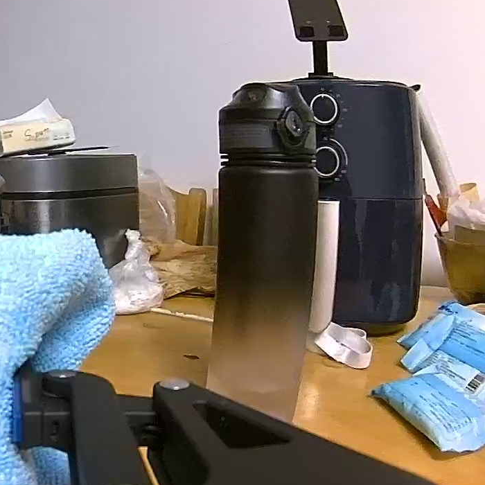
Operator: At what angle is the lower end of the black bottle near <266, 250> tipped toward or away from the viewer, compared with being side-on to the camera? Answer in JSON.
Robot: {"direction": "away", "degrees": 13}
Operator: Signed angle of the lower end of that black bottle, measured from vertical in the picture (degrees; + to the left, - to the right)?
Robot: 2
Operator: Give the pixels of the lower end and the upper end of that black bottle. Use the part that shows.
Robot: <249, 417> and <262, 83>
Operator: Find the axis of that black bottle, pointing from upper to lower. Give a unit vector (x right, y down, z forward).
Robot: (-0.02, 0.98, 0.19)
